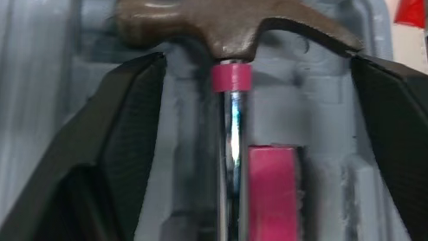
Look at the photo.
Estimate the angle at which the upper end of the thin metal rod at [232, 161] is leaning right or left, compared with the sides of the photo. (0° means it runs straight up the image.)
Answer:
left by 1°
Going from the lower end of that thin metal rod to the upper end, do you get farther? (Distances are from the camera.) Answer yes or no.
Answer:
no
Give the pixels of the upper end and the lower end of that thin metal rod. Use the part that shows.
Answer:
[231, 91] and [234, 240]
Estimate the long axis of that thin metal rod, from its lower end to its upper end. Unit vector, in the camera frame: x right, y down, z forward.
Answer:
(-0.02, -1.00, -0.07)
